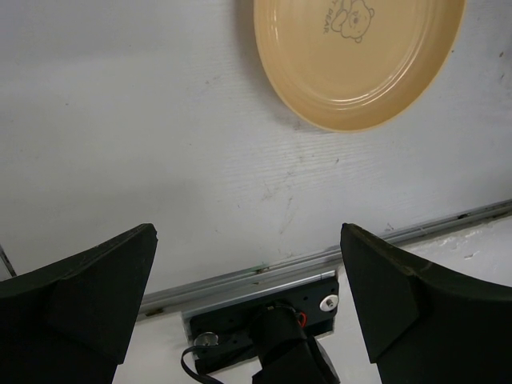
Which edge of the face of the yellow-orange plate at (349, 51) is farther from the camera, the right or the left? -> right
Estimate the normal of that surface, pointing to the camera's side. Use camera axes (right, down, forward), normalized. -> (0.30, 0.38, -0.87)
